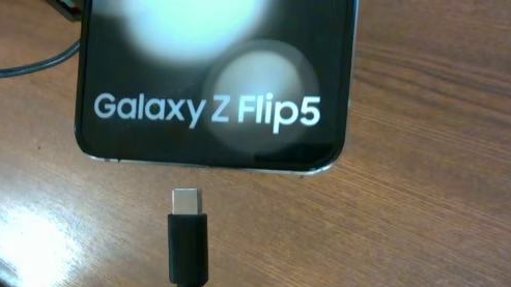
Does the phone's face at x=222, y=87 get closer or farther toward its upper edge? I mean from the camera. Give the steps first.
Normal (right, down, forward): (-0.02, -0.15, -0.99)
Result: Farther.
